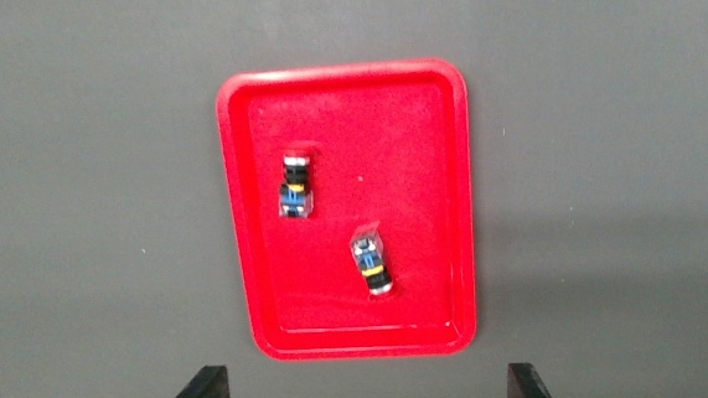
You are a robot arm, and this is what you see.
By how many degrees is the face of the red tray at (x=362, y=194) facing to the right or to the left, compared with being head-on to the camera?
to the left by 8 deg
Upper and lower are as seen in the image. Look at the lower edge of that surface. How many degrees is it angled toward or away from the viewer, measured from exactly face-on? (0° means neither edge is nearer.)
away from the viewer by 11 deg
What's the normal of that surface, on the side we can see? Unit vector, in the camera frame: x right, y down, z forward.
(-0.15, 0.21, -0.97)
